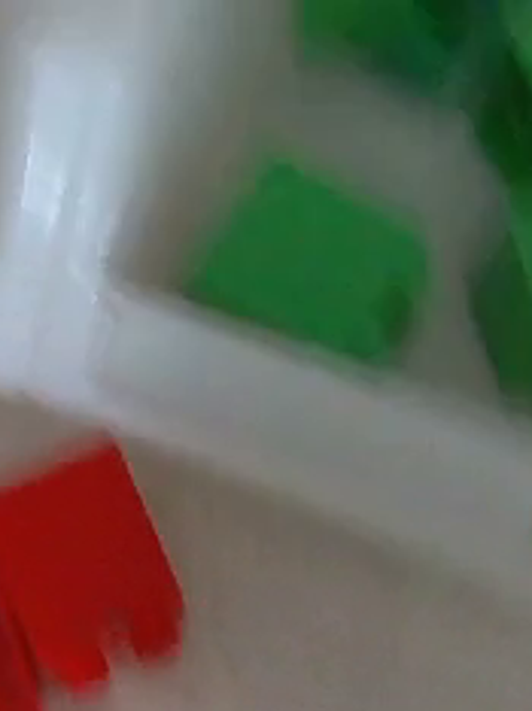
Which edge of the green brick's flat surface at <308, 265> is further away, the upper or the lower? upper
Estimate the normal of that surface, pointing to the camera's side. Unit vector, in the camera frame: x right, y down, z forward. x=0.07, y=-0.35, z=-0.93
